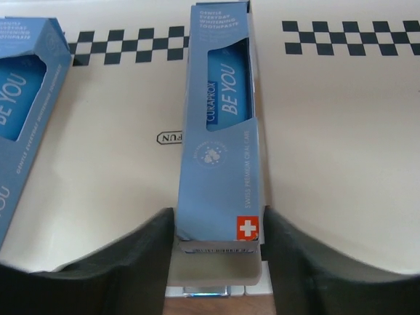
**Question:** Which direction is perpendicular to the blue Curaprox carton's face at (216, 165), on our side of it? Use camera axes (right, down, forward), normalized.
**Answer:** (-0.10, -0.50, -0.86)

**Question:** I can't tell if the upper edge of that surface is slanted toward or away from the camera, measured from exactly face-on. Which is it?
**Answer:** Away from the camera

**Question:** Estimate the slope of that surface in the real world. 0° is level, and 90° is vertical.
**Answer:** 3°

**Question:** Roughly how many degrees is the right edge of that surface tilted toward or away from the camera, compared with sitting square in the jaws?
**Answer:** 4° toward the camera

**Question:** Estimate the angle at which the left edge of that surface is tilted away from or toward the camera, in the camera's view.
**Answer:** 6° away from the camera

